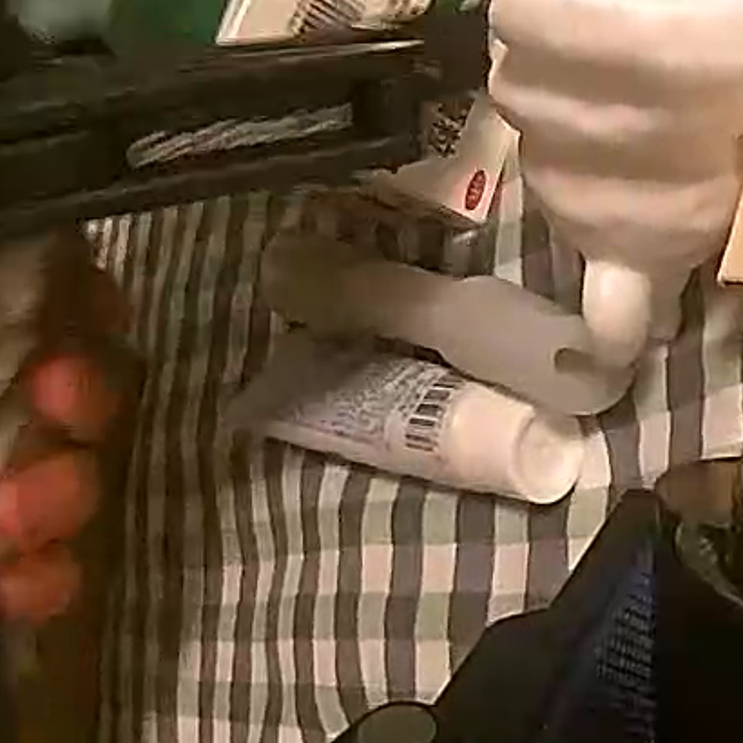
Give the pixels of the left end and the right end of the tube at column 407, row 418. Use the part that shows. column 239, row 359 and column 579, row 470
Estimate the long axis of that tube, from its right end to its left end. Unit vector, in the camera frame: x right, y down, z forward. x=-0.51, y=-0.13, z=0.85
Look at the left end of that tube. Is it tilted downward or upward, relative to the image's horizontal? upward
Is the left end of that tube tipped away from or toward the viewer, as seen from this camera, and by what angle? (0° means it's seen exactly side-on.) away from the viewer by 58°
